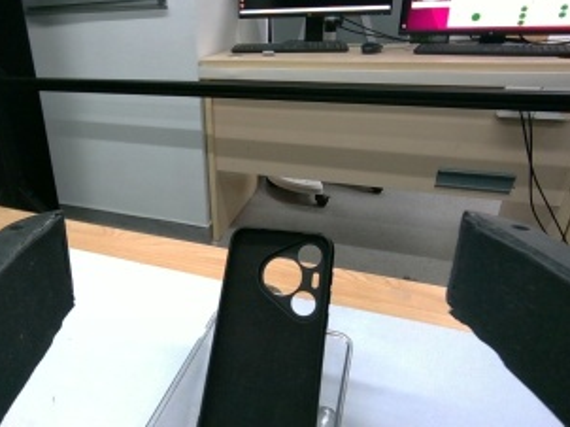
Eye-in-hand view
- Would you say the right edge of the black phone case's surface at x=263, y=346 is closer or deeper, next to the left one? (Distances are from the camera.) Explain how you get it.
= Normal (right, down, forward): (-0.10, -0.30, -0.95)
Result: Closer
